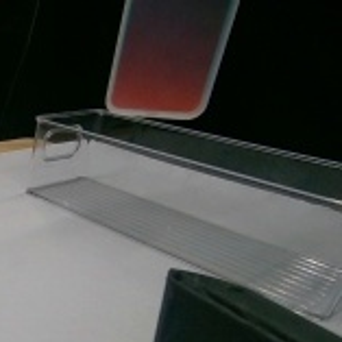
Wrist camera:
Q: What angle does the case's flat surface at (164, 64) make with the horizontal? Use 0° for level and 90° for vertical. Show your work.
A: Normal (right, down, forward): (0.12, 0.20, -0.97)
Up: (0.25, -0.93, -0.26)
Result: 85°.
